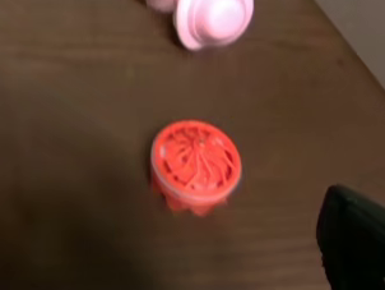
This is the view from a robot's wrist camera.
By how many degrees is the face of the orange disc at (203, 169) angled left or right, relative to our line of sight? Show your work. Normal (right, down, forward): (0.19, -0.51, -0.84)
Result: 14° right
